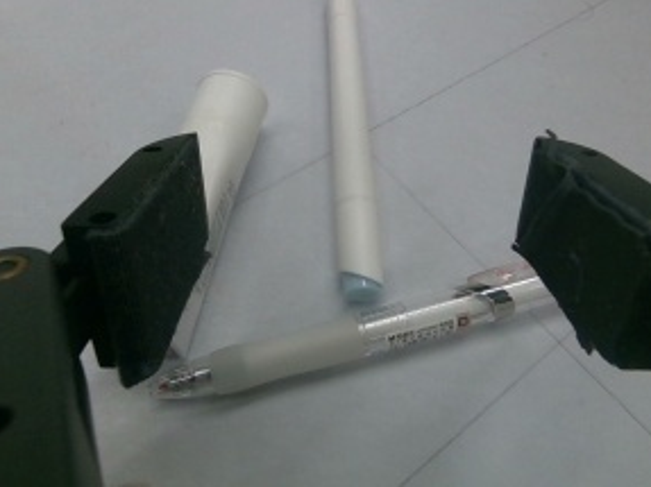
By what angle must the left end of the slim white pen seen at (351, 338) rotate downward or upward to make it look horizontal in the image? Turn it upward by 15°.
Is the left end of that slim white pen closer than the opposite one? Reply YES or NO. YES
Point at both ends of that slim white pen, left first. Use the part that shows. (152, 391) and (546, 286)
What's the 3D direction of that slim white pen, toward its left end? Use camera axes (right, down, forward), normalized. [-0.97, 0.23, -0.12]
